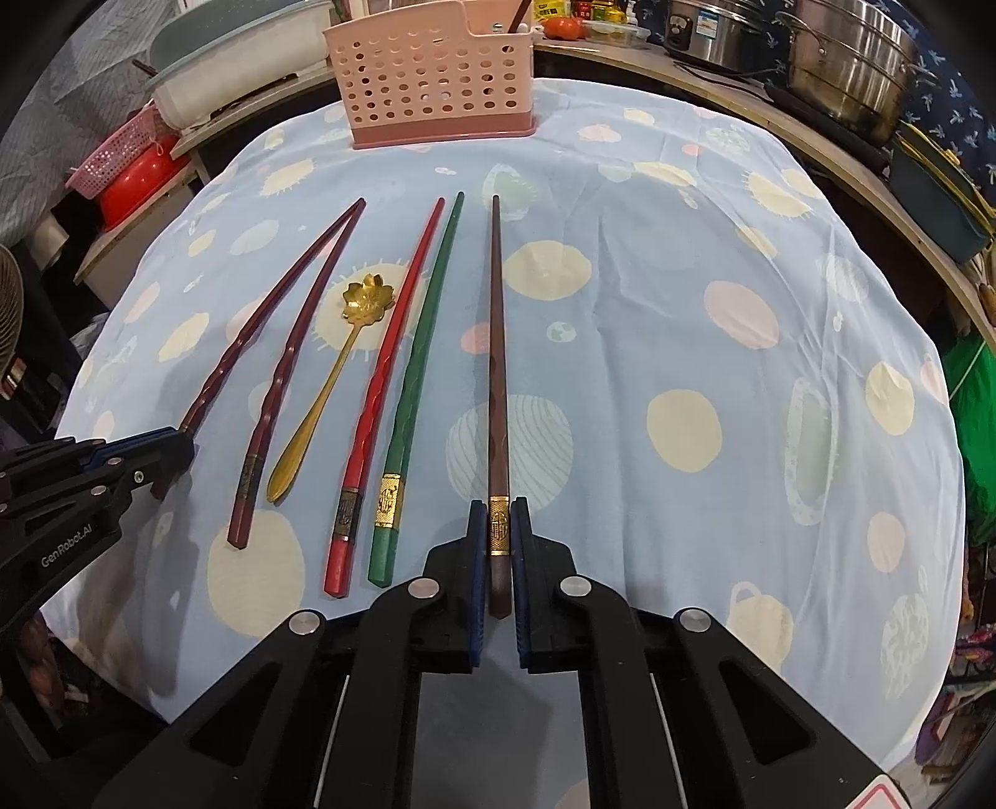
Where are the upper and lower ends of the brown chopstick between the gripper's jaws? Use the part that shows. (495, 195) and (500, 619)
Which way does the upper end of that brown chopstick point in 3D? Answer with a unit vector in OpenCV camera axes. (-0.01, -0.84, 0.54)
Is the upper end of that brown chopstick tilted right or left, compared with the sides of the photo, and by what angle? left by 1 deg
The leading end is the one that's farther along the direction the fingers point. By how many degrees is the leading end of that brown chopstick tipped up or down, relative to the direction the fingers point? up by 45 deg
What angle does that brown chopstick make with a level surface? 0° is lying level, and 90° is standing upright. 2 deg
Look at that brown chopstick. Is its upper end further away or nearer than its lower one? further away
